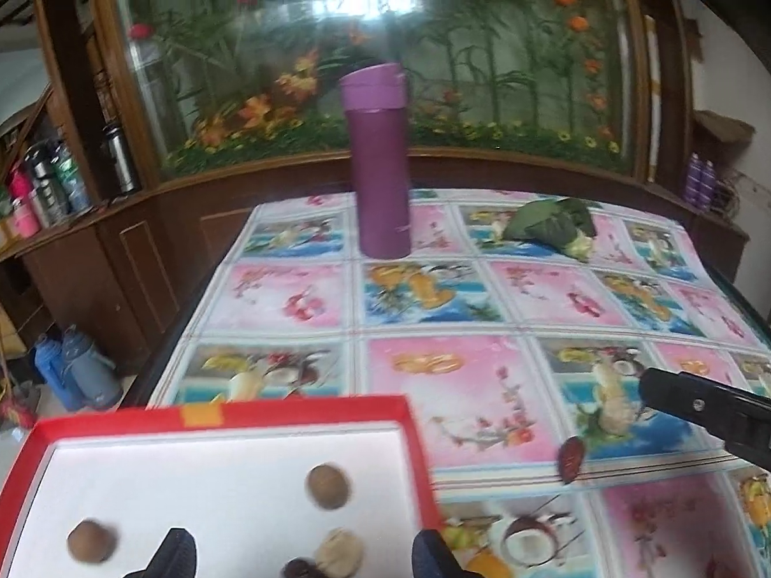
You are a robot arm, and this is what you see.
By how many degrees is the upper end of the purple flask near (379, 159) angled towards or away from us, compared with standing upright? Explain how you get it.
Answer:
Ends: upper (370, 63); lower (383, 259)
Axis, lower to upper (right, down, forward): [0.01, -0.86, -0.51]
Up: [0.03, -0.88, -0.47]
Result: 2 degrees towards.
